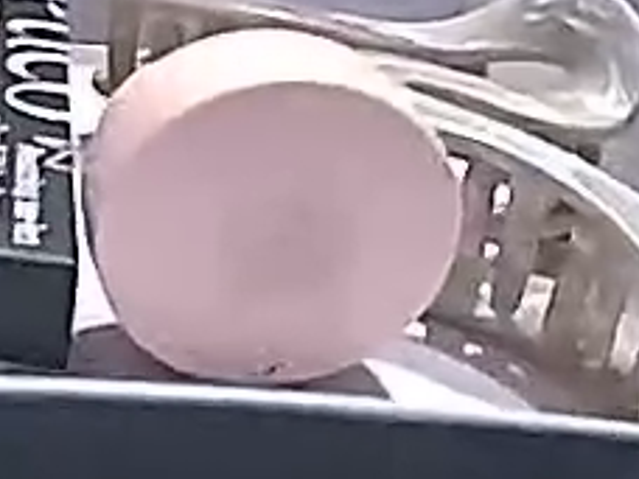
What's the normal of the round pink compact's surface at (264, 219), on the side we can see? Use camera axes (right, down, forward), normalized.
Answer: [0.28, 0.40, -0.87]
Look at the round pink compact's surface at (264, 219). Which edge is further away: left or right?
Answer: Right.
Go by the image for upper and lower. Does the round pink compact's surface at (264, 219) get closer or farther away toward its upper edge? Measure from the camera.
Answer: Closer.
